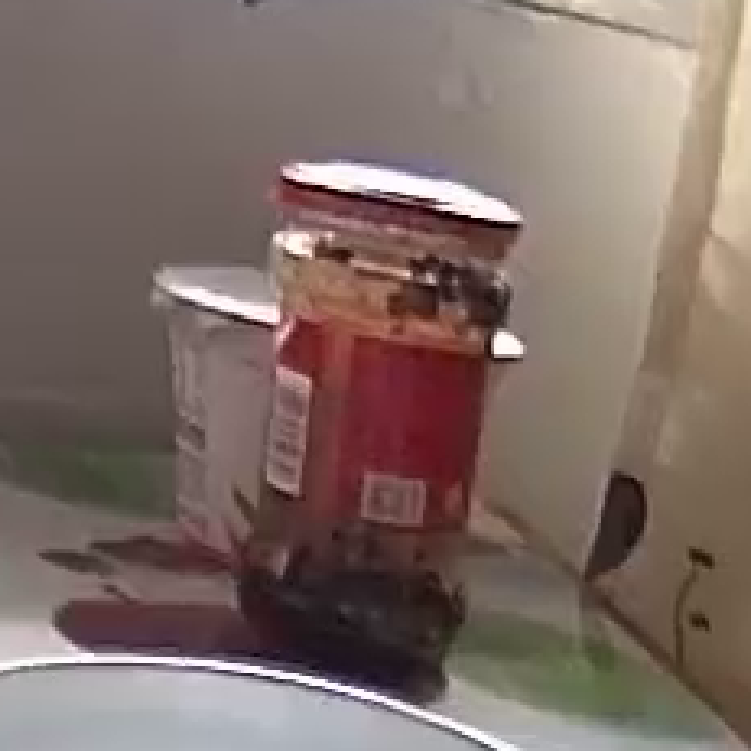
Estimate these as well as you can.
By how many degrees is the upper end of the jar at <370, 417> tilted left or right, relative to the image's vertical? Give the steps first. Ends: upper <391, 167>; lower <342, 668>
Result: 6° right
